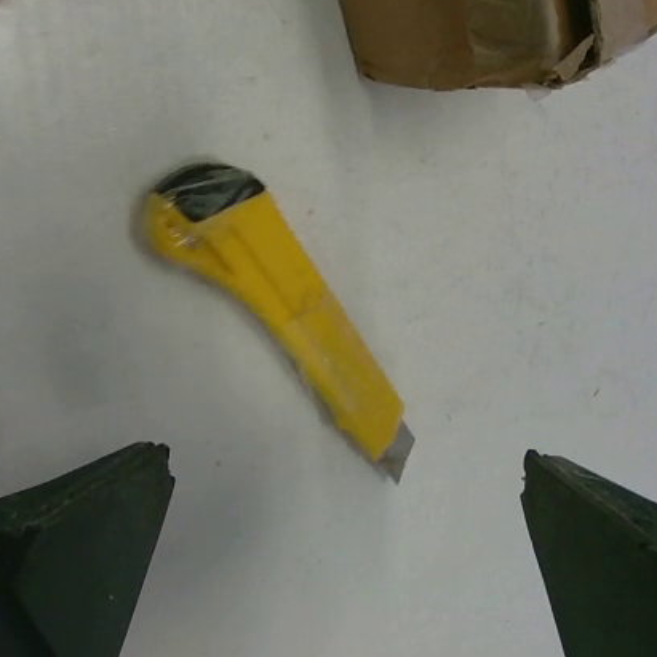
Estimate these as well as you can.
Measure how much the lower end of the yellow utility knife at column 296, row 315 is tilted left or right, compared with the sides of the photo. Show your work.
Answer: Ends: lower column 415, row 464; upper column 179, row 166
Result: right by 38 degrees
